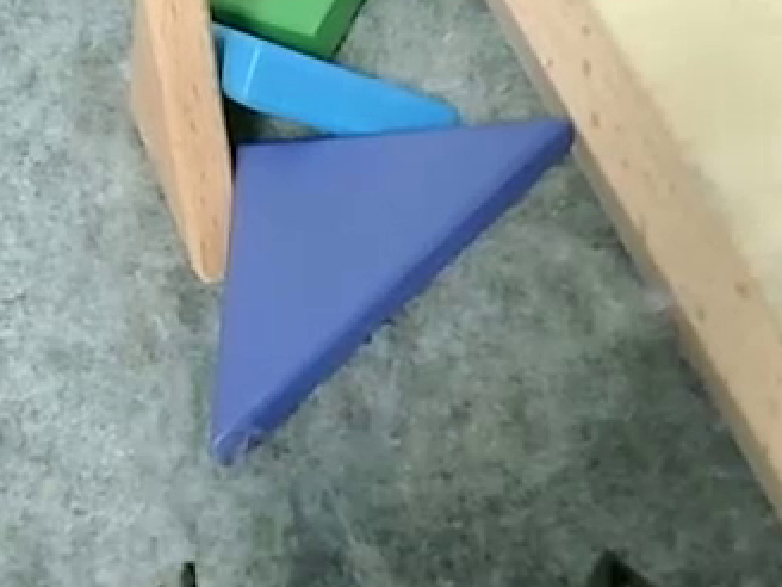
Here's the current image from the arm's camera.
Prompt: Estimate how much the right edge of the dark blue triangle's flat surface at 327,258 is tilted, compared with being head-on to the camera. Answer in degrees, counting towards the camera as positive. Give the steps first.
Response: Normal (right, down, forward): [-0.08, -0.40, -0.91]
Result: 9

